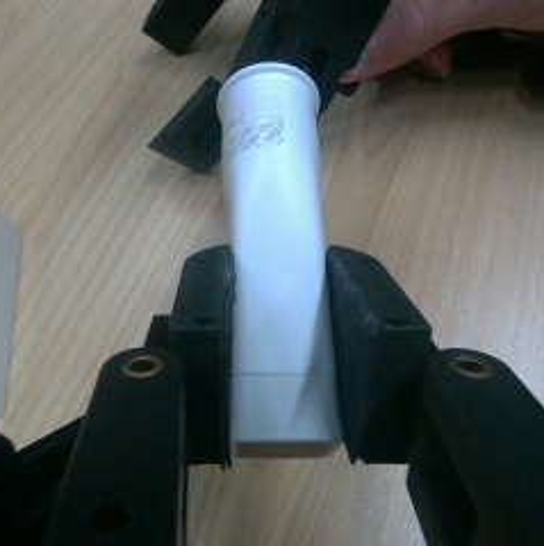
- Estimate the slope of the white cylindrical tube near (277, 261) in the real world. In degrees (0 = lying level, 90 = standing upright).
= 6 degrees
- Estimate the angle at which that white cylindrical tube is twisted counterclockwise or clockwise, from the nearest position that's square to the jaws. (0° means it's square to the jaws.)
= CCW by 2 degrees
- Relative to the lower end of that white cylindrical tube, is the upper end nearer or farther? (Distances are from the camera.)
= Farther
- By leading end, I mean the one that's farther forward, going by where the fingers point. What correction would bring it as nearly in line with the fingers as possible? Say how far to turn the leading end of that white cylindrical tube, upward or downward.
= Turn it down by 47 degrees
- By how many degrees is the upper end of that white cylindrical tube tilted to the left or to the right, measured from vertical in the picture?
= Left by 4 degrees
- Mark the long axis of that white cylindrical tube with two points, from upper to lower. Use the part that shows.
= (263, 63) and (290, 456)
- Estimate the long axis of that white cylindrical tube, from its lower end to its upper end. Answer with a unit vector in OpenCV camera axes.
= x=-0.06, y=-0.90, z=0.43
